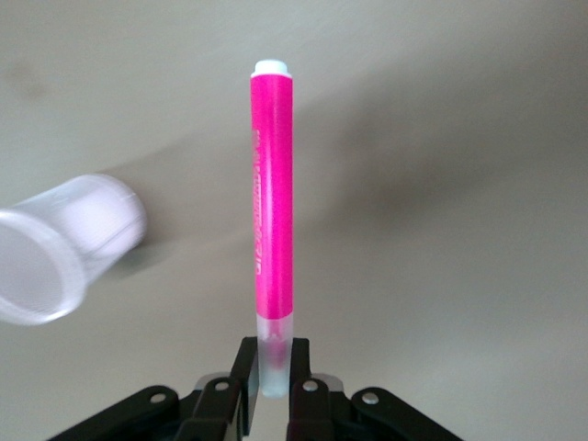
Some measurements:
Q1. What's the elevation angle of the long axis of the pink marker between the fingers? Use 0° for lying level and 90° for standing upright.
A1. 12 degrees.

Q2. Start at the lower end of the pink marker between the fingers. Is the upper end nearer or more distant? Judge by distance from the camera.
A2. Nearer.

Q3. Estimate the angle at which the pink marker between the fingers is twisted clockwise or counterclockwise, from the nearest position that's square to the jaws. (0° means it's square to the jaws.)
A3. CW by 2 degrees.

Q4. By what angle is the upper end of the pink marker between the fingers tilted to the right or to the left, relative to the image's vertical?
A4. 0 degrees.

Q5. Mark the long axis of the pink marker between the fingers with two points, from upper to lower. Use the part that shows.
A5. (272, 60) and (273, 397)

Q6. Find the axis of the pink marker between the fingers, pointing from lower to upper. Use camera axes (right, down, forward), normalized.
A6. (0.01, -0.97, -0.23)

